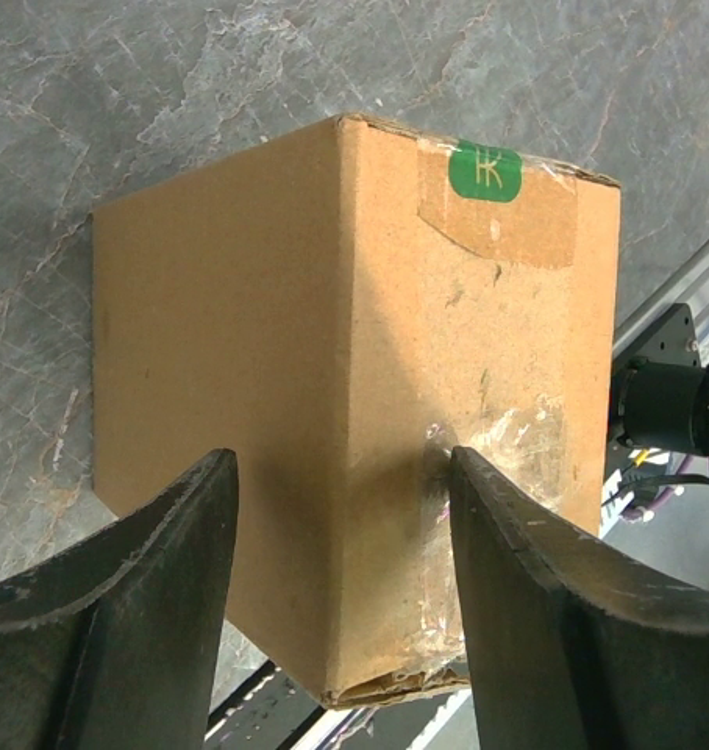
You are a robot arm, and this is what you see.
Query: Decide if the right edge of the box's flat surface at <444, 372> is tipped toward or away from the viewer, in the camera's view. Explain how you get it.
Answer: Normal (right, down, forward): [0.59, 0.10, -0.80]
Result: Away from the viewer
